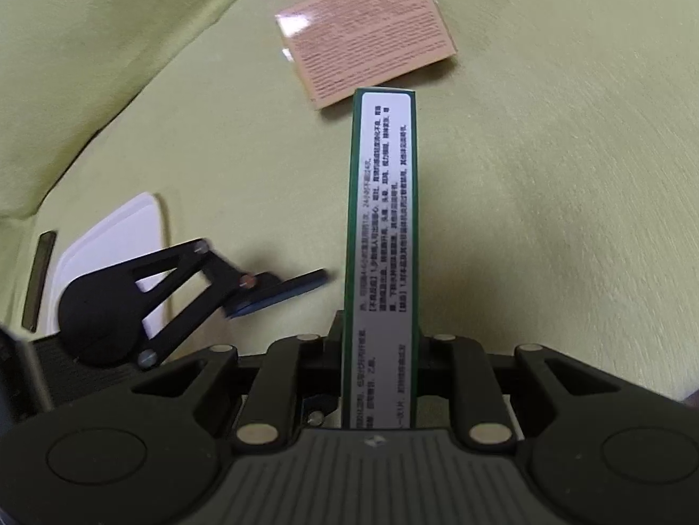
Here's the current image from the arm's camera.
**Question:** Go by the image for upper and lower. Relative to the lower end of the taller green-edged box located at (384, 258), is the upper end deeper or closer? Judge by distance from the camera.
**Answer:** Deeper

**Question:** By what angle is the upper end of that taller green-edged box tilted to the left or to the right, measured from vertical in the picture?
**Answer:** To the right by 1°

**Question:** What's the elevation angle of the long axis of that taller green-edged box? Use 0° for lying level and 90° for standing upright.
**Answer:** 6°

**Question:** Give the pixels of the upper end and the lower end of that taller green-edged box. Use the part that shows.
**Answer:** (387, 87) and (380, 428)

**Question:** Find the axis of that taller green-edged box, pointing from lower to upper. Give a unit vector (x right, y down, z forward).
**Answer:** x=0.04, y=-0.99, z=0.16

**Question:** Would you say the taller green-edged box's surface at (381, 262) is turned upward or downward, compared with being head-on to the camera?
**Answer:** Upward

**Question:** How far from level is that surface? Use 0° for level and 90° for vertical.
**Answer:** 29°

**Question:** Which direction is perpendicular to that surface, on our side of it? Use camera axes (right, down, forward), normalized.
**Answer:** x=-0.01, y=-0.16, z=-0.99

